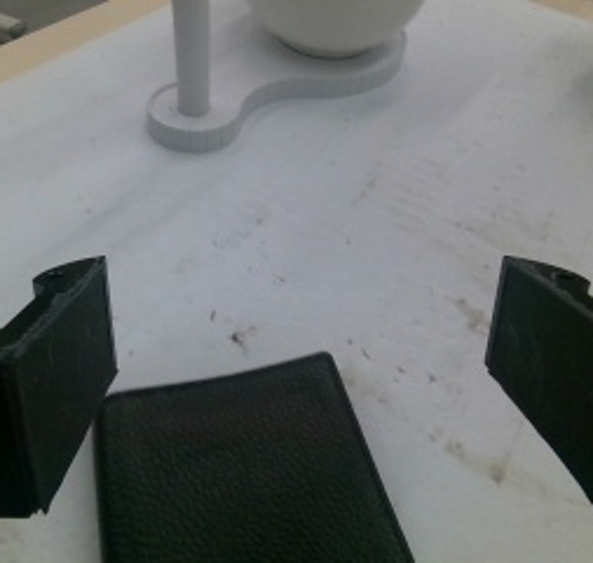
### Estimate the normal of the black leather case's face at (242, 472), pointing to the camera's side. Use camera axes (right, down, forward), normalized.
x=0.13, y=-0.64, z=-0.76

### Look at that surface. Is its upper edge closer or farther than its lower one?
Farther.

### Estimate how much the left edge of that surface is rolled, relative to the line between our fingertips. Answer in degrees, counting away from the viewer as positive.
-4

